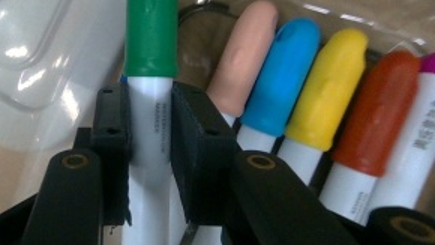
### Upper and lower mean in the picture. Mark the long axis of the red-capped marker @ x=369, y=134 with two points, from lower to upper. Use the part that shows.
x=338, y=212 and x=403, y=51

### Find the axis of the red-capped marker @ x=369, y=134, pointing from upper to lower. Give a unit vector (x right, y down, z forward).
(-0.34, 0.94, 0.05)

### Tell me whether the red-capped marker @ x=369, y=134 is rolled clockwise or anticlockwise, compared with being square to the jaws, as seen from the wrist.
clockwise

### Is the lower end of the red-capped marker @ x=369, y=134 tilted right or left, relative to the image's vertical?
left

